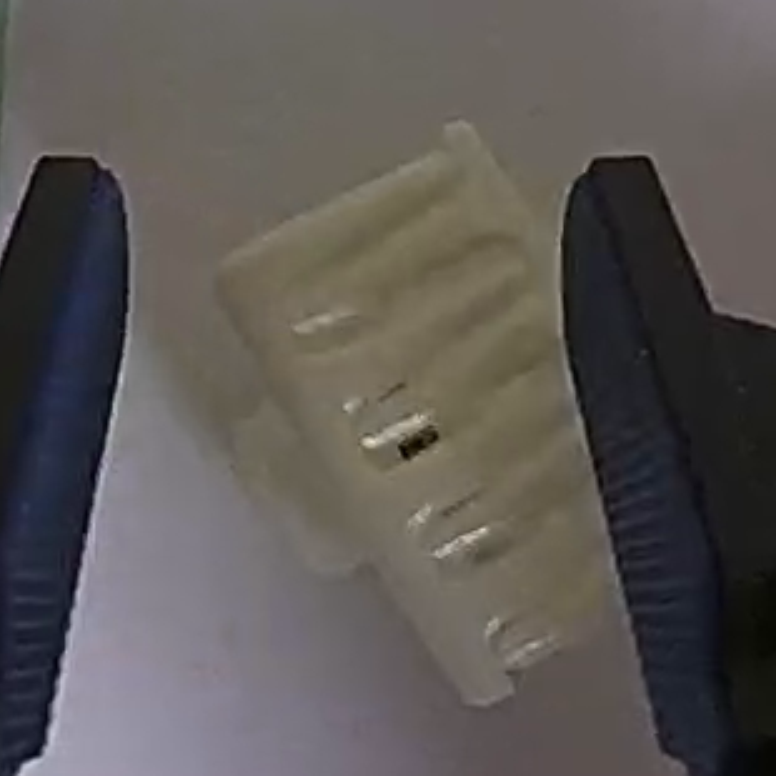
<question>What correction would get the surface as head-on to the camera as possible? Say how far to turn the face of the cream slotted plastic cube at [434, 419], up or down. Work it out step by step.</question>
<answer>Normal (right, down, forward): (0.21, -0.09, -0.97)
Result: Turn it 4° down</answer>
